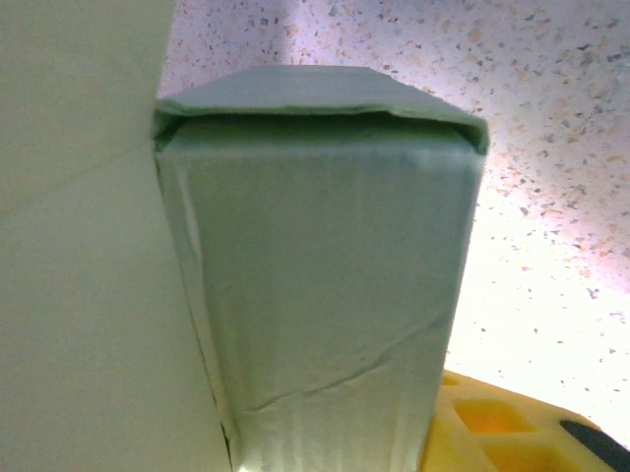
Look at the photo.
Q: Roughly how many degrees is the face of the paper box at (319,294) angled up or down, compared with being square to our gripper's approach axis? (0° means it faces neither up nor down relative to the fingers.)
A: 0 degrees.
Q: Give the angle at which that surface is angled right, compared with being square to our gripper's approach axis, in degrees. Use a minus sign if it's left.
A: 1
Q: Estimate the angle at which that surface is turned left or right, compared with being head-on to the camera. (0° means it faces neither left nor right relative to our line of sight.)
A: Right by 2 degrees.
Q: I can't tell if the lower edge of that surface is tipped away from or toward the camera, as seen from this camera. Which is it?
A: Away.
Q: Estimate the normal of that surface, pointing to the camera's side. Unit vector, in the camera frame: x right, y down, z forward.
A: x=0.01, y=0.44, z=-0.90
